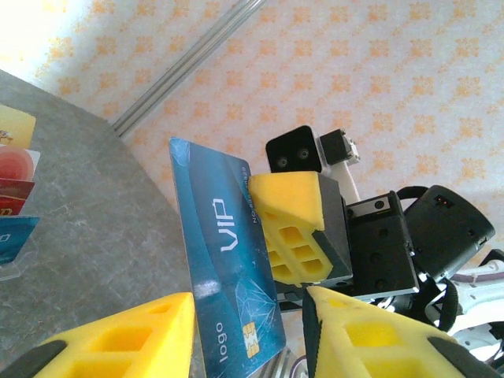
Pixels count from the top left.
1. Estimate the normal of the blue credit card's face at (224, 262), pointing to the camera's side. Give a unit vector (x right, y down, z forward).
[0.82, -0.29, -0.49]
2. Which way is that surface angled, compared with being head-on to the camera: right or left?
Right
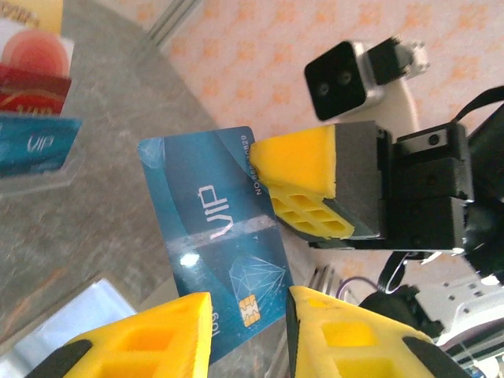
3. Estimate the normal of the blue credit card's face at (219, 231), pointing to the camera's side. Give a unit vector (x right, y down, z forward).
[0.59, -0.14, -0.80]
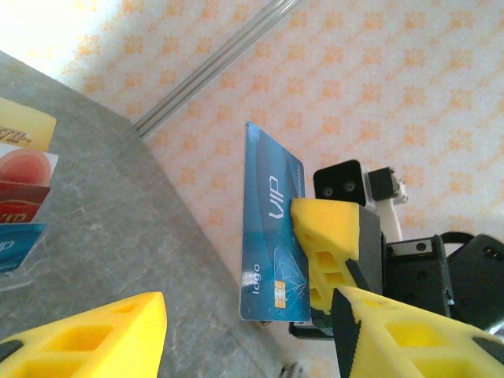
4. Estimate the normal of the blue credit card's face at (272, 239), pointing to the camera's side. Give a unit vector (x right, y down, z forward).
[0.77, -0.23, -0.59]
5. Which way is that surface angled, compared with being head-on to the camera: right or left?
Right
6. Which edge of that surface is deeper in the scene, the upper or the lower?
The upper edge
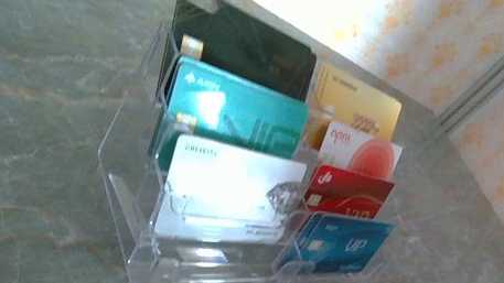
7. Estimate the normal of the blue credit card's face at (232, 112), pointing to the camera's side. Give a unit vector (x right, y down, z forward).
[0.49, 0.30, -0.82]
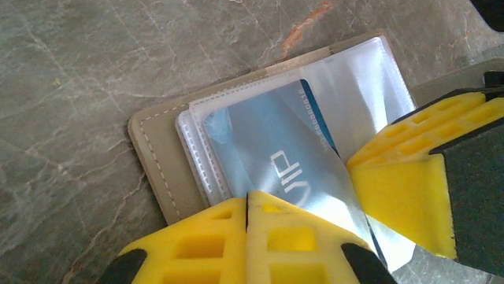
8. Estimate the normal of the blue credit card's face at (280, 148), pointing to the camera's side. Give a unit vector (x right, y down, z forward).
[0.53, -0.19, -0.83]
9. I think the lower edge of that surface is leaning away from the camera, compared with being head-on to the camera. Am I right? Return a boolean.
False
